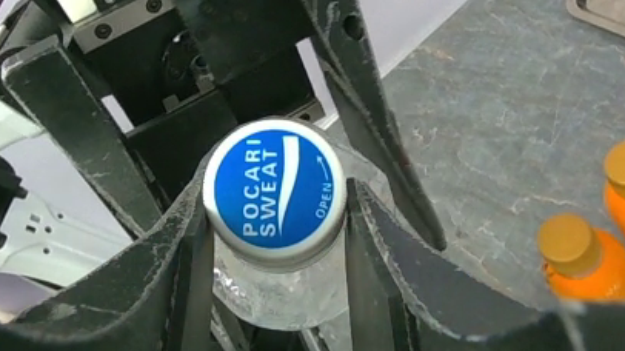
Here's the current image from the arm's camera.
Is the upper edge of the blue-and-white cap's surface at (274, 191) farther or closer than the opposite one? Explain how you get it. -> Normal (right, down, forward): x=0.00, y=-0.22, z=-0.98
Result: farther
